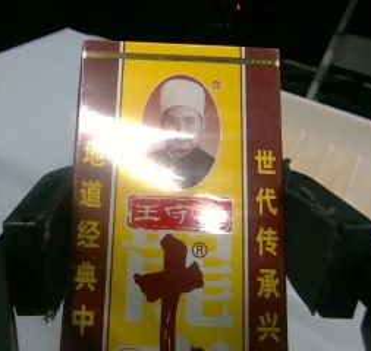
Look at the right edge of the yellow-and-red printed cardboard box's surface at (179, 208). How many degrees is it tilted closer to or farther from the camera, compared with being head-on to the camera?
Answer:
6 deg farther from the camera
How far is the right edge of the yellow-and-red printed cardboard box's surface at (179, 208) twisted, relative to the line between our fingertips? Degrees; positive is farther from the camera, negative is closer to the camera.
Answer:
-1
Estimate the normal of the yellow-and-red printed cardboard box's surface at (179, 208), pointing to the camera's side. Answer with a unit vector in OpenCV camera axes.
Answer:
x=0.13, y=-0.15, z=-0.98
